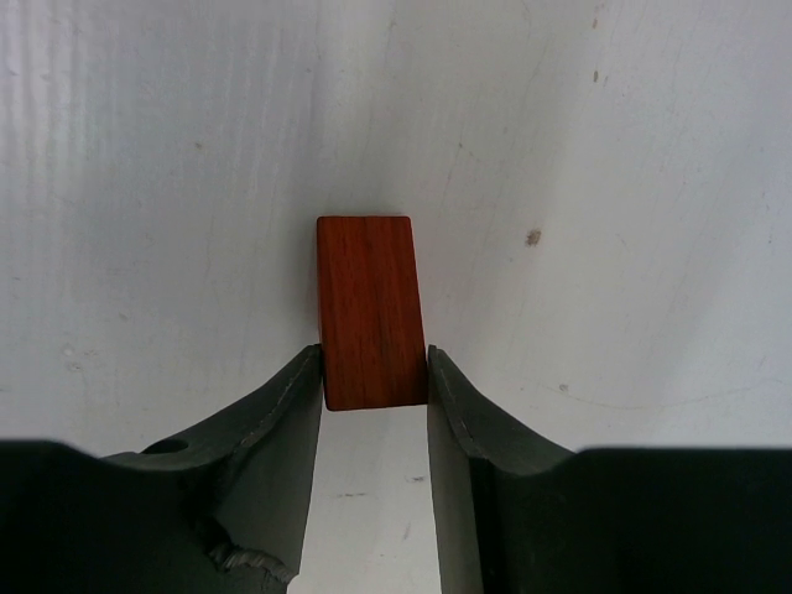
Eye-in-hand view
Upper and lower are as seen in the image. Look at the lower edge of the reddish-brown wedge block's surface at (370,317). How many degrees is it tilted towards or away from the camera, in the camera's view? towards by 15 degrees
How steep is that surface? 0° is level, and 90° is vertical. 42 degrees
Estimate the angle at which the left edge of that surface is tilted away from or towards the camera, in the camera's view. towards by 8 degrees
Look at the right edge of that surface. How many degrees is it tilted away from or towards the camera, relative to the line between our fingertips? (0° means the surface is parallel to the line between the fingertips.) away by 10 degrees
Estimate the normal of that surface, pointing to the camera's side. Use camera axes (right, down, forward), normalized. (0.18, -0.30, -0.94)
